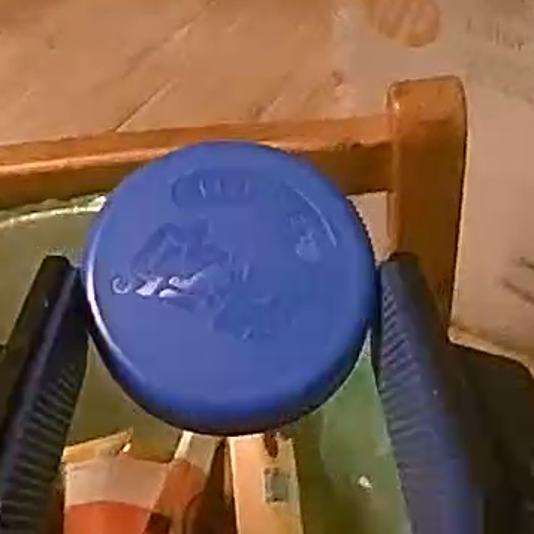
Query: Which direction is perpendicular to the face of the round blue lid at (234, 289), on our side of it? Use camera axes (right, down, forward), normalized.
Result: x=0.04, y=-0.40, z=-0.91
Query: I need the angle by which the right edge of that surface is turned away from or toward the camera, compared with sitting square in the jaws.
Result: 0°.
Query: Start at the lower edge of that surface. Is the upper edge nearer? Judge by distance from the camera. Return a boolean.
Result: False
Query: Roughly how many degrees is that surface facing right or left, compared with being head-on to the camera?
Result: 0°.
